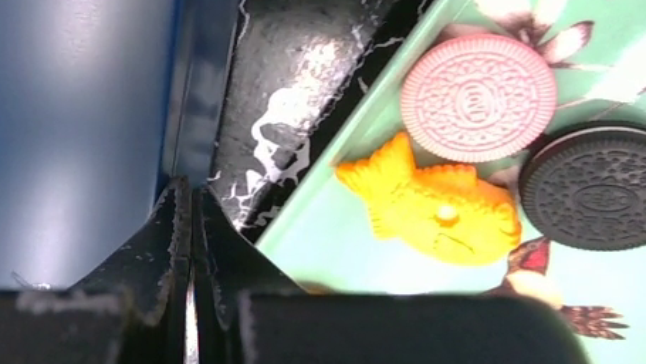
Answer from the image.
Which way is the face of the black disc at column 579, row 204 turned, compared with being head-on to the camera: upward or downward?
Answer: down
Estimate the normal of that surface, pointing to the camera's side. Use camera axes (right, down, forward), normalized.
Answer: (-0.12, 0.59, -0.80)
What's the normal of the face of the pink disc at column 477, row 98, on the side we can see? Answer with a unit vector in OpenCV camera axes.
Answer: (-0.10, 0.58, -0.81)
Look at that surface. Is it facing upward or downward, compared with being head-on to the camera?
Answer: down
